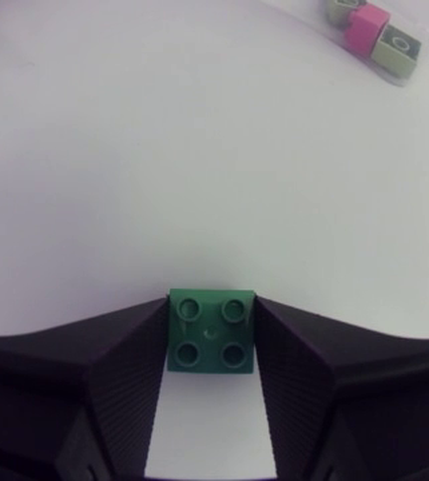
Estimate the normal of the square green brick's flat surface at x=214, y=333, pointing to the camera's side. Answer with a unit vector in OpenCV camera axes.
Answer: (-0.03, -0.11, -0.99)
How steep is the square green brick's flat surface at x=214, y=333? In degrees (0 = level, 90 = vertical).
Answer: 11 deg
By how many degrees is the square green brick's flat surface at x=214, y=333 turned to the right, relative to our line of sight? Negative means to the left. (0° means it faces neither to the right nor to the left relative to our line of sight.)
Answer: -2
